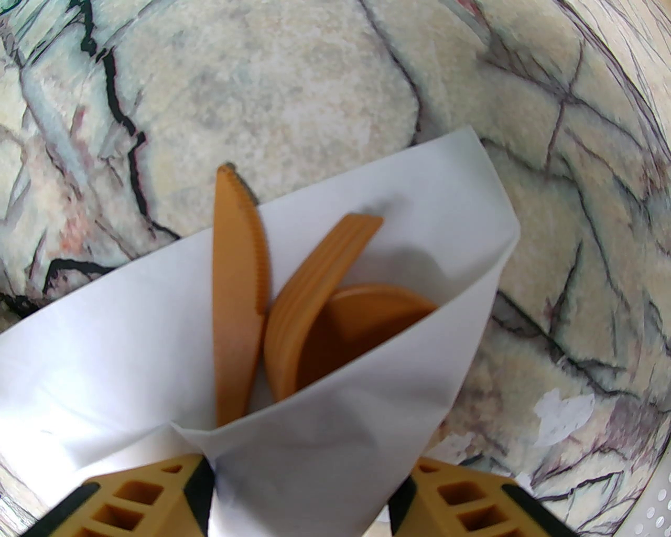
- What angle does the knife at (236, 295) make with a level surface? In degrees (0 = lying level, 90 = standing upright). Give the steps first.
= Ends: lower (238, 426); upper (242, 164)
Axis, upper to lower (right, down, forward): (-0.03, 1.00, 0.02)
Up: (0.08, 0.07, -0.99)
Result: 3 degrees
